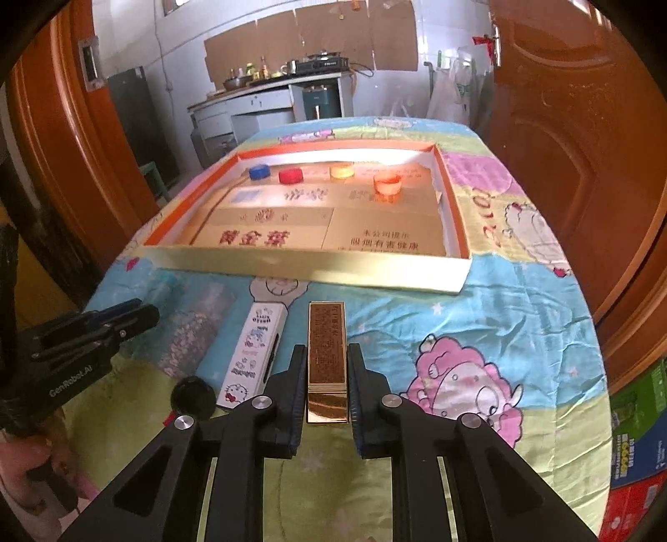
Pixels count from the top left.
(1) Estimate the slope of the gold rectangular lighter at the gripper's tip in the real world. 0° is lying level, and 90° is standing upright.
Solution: 1 degree.
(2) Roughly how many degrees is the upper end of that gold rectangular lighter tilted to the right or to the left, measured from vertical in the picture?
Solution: To the right by 1 degree.
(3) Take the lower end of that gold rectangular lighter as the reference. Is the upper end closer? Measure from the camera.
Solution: No.
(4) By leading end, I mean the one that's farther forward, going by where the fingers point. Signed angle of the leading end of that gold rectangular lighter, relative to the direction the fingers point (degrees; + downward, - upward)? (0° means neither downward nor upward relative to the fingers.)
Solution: -36
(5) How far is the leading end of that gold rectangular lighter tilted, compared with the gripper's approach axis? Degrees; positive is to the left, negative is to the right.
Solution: -1
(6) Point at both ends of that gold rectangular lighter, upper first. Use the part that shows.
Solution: [329, 301] and [327, 423]
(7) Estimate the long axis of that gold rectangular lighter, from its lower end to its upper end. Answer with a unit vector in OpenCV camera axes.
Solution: (0.00, -0.74, 0.68)
